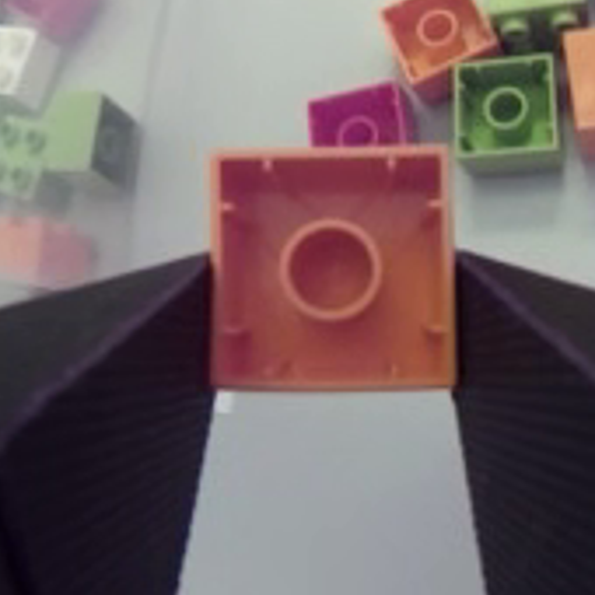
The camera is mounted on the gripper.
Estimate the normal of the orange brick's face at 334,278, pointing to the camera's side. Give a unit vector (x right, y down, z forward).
[-0.05, -0.09, -1.00]
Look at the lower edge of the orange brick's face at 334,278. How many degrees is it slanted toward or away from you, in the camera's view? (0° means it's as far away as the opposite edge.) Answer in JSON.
{"direction": "toward", "degrees": 6}
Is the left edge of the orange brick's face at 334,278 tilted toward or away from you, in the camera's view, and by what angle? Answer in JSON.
{"direction": "none", "degrees": 0}
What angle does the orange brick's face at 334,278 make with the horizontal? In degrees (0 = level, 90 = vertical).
21 degrees
